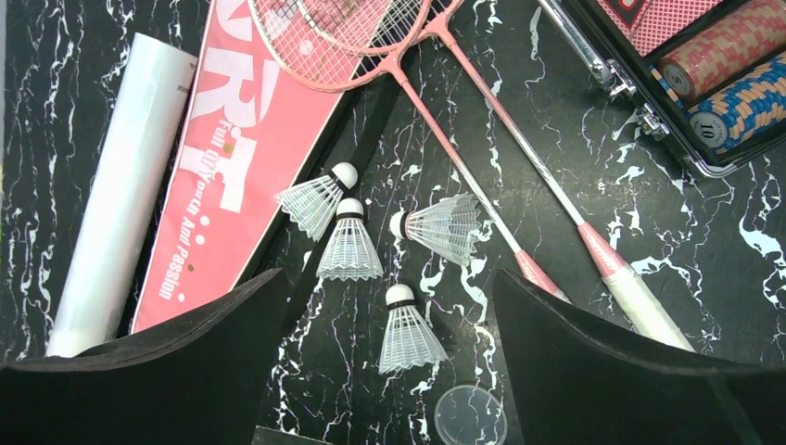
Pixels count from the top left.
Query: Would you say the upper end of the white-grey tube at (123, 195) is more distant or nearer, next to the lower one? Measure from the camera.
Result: nearer
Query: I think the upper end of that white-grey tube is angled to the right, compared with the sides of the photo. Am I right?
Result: yes
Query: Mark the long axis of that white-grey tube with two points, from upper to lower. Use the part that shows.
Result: (166, 44) and (78, 357)
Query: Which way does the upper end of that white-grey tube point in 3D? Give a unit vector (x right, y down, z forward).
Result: (0.34, -0.94, -0.09)
